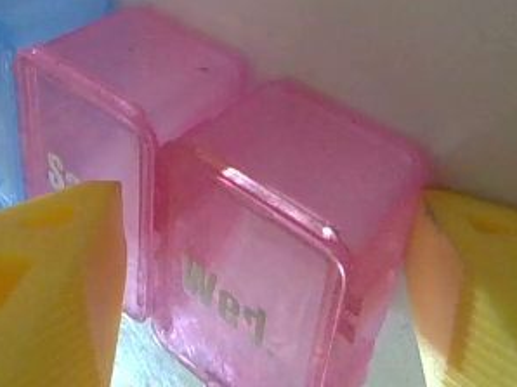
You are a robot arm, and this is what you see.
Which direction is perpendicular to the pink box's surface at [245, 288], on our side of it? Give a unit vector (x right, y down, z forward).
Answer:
[-0.58, 0.52, -0.63]
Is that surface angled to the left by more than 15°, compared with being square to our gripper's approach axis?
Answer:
yes
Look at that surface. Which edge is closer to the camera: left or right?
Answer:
the right edge
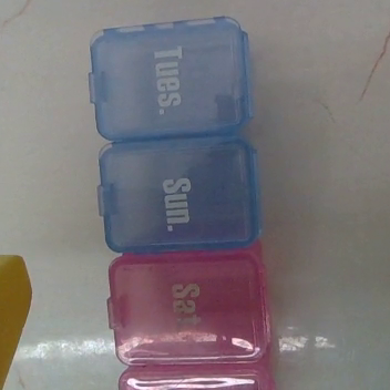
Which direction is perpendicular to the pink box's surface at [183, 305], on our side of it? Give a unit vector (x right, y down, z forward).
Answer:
[-0.18, 0.17, -0.97]
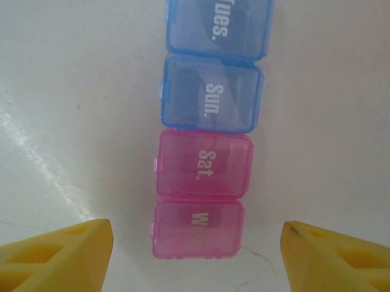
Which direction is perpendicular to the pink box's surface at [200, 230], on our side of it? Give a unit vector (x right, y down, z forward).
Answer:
[0.15, 0.21, -0.97]
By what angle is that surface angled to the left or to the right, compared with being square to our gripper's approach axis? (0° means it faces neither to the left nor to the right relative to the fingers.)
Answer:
9° to the right
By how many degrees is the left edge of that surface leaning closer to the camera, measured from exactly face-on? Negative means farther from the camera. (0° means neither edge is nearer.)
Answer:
11
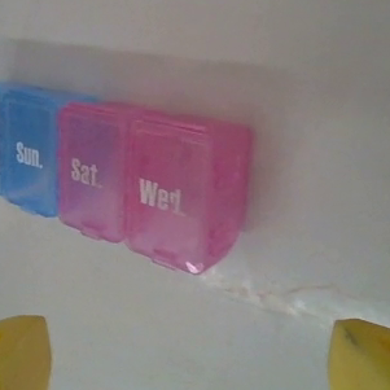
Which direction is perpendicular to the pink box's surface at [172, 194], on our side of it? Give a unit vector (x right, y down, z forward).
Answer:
[-0.56, 0.24, -0.79]
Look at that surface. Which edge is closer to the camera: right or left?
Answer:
the right edge
